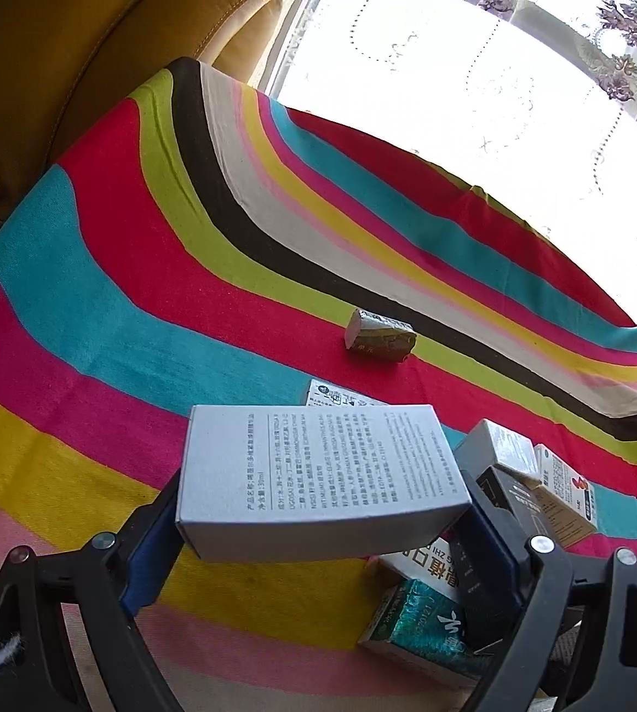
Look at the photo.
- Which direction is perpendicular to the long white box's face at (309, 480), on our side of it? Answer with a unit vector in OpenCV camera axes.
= x=0.09, y=-0.79, z=-0.60
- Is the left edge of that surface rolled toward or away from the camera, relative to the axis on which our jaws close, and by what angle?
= 5 degrees toward
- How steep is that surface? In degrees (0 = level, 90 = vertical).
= 15 degrees
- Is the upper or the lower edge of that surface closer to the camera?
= lower
